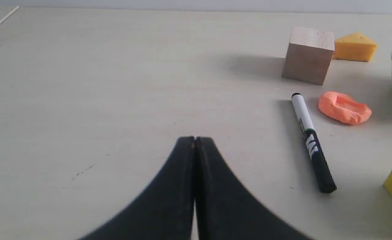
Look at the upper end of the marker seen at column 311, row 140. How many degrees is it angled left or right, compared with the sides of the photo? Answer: left by 18 degrees
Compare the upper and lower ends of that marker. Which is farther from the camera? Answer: the upper end
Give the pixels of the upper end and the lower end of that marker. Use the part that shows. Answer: column 295, row 92 and column 329, row 193
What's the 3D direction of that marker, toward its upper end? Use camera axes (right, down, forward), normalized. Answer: (0.07, -0.69, 0.72)
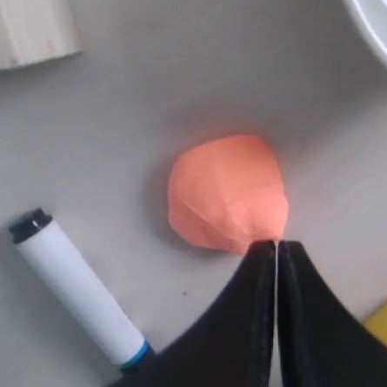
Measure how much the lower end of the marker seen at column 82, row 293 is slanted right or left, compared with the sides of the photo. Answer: right by 39 degrees
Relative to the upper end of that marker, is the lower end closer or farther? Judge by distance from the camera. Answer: farther
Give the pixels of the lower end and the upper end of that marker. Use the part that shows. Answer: column 142, row 368 and column 20, row 217
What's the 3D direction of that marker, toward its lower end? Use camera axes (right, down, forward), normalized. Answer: (0.51, 0.81, 0.28)
